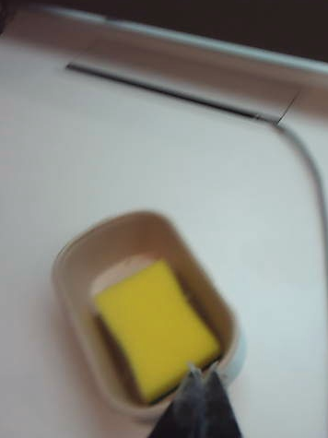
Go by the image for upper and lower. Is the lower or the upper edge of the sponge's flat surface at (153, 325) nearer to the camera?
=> lower
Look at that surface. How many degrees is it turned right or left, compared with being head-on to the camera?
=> 12 degrees left
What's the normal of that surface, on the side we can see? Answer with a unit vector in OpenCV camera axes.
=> [-0.15, -0.67, -0.73]
